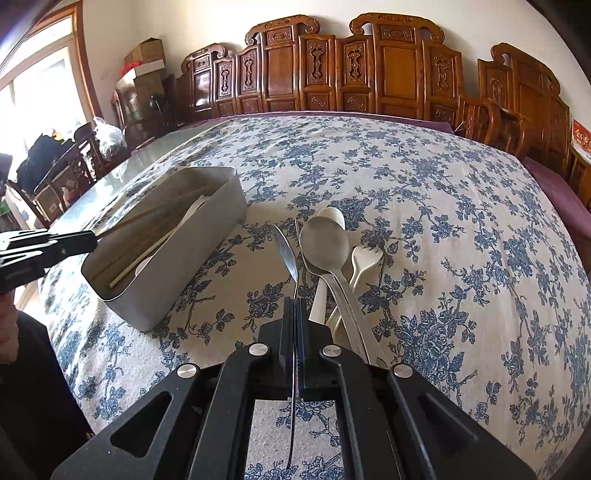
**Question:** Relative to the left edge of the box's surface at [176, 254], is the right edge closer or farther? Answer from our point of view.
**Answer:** Farther.

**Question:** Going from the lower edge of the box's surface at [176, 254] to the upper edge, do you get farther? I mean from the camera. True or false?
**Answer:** False.

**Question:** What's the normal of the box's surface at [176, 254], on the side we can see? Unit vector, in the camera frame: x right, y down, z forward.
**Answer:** (0.91, 0.20, -0.35)

